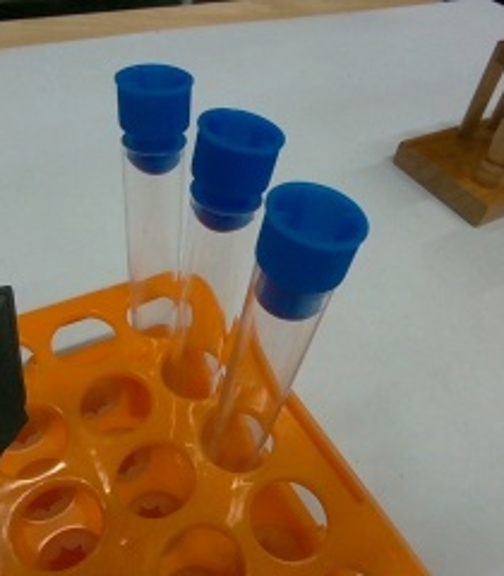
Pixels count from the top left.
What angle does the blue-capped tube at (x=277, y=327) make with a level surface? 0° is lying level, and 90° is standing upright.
87 degrees.

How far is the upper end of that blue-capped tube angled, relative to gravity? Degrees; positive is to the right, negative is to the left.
3

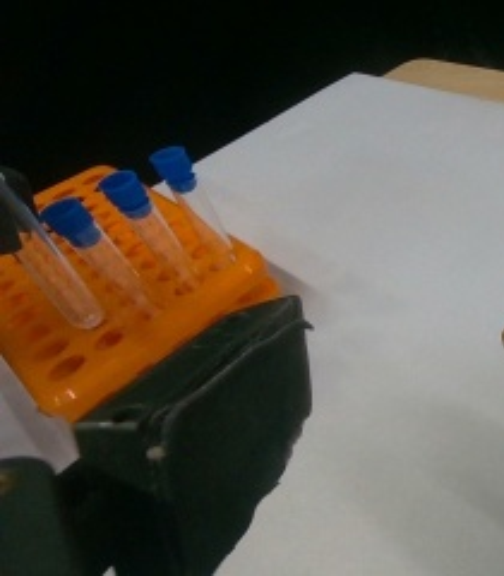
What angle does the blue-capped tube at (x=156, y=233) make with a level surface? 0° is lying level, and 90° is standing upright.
79 degrees.

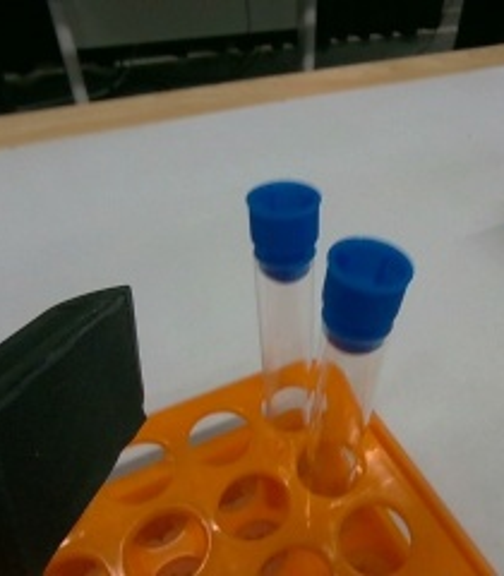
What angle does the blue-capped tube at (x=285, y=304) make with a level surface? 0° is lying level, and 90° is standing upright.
87 degrees.

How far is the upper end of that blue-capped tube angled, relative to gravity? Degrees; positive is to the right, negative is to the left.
-1

